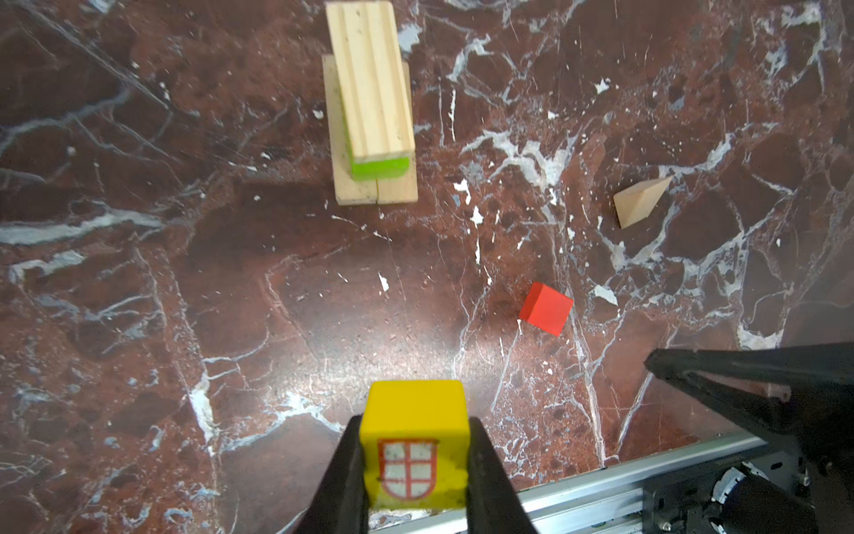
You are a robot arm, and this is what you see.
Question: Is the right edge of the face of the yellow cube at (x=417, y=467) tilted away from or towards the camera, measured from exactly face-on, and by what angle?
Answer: 2 degrees away from the camera

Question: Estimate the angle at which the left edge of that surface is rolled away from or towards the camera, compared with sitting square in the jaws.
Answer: 2 degrees towards the camera

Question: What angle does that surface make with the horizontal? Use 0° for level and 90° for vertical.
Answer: 16 degrees

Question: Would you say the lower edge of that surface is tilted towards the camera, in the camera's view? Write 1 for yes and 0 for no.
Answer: 0

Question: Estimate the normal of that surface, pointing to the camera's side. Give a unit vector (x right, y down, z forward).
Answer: (0.05, 0.33, -0.94)

